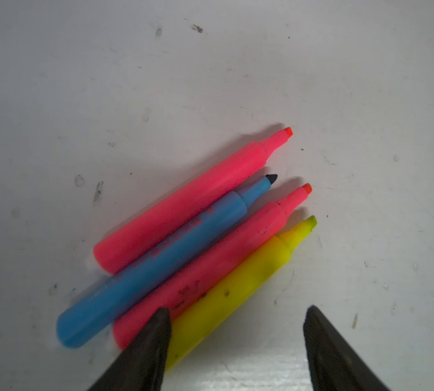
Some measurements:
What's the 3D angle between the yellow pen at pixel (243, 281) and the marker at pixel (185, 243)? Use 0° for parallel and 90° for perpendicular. 1 degree.
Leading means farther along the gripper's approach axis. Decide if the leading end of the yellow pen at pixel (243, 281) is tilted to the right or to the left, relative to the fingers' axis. Right.
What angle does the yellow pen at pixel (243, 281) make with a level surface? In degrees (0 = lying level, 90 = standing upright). 2 degrees.
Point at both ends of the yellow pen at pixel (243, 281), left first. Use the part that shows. (159, 357) and (314, 216)
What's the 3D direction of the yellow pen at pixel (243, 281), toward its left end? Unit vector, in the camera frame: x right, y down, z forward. [-0.81, 0.55, -0.22]
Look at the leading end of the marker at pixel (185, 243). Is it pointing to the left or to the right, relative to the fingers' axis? Right.
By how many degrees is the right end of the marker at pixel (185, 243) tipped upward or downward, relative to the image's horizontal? 38 degrees up.
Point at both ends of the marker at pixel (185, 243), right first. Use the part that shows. (275, 174) and (60, 341)
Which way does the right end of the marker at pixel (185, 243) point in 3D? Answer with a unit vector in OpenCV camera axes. [0.80, -0.55, 0.21]
